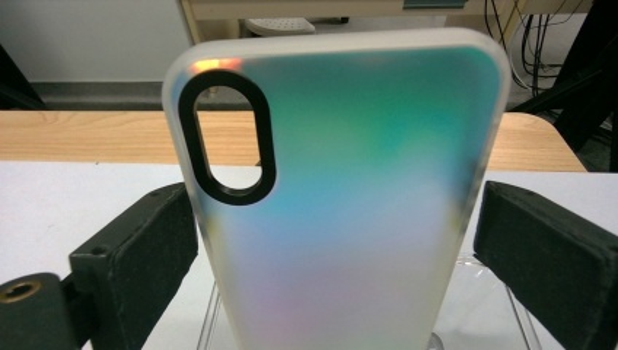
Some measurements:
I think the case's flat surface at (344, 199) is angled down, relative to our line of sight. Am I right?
yes
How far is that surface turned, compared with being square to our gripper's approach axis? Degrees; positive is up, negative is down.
-15
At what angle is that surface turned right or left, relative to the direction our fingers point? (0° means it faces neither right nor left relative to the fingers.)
right by 1°
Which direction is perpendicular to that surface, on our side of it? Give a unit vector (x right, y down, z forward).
[0.03, 0.53, -0.85]
